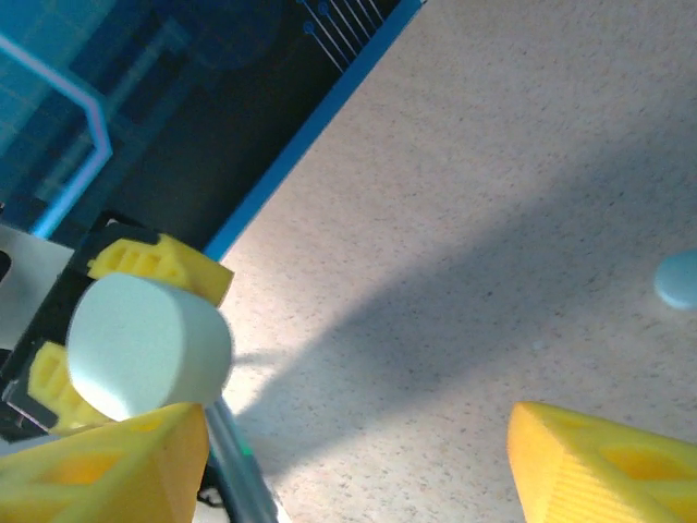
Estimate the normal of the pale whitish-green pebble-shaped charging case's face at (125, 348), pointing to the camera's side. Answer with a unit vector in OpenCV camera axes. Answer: [-0.44, -0.29, -0.85]
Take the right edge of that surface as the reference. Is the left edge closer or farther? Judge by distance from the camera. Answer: Farther
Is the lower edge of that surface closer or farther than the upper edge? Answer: Closer
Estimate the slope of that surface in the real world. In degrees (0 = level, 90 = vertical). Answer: 13 degrees
